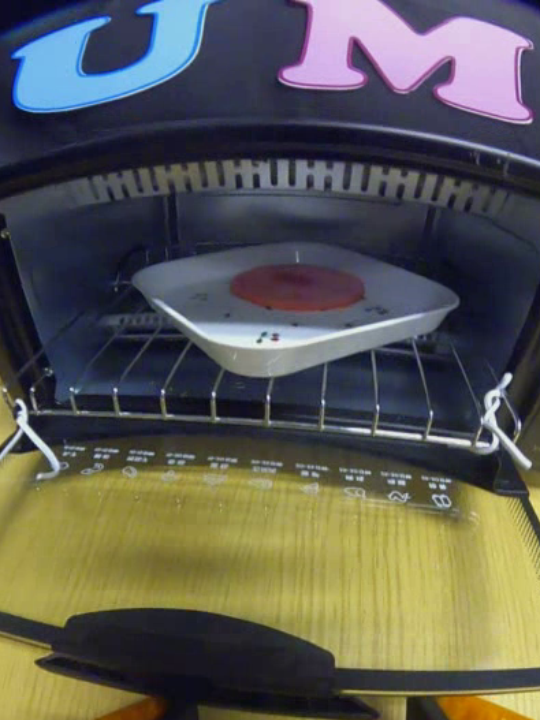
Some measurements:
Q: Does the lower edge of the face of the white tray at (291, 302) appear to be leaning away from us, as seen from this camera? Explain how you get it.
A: Normal (right, down, forward): [0.01, -0.80, -0.60]
Result: no
